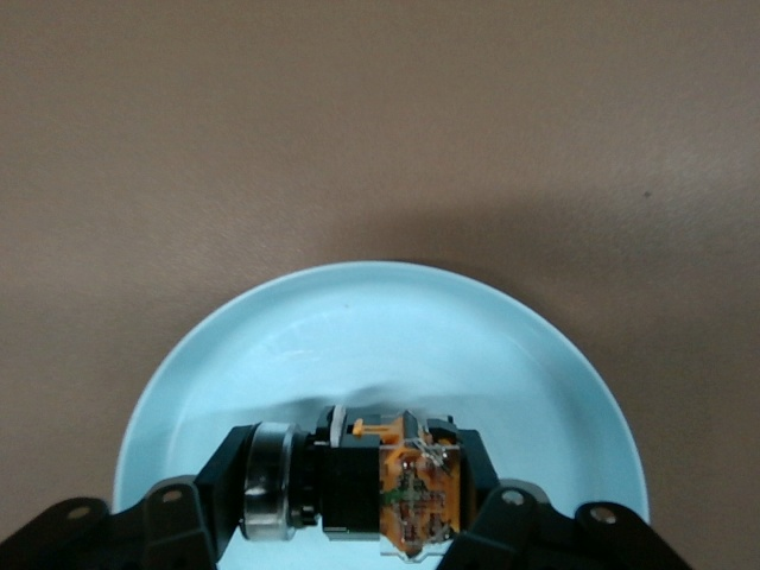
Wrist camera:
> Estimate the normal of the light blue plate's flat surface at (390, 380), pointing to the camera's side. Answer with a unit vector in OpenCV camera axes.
[-0.05, 0.12, -0.99]
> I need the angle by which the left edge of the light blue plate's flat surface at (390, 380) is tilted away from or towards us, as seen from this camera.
2° away
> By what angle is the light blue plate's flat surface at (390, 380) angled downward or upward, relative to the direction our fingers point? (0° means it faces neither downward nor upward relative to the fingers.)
2° down
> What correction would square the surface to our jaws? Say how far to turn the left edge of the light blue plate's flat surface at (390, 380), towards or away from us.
Turn it 3° towards us
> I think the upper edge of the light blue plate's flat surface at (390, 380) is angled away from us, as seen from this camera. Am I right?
No
